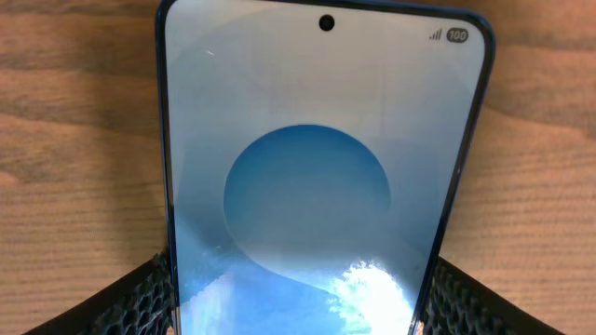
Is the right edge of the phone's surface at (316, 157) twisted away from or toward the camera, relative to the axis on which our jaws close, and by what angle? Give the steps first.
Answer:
Normal (right, down, forward): [-0.02, 0.33, -0.94]
Line between the fingertips: [1.00, 0.01, -0.01]
Result: toward by 1°
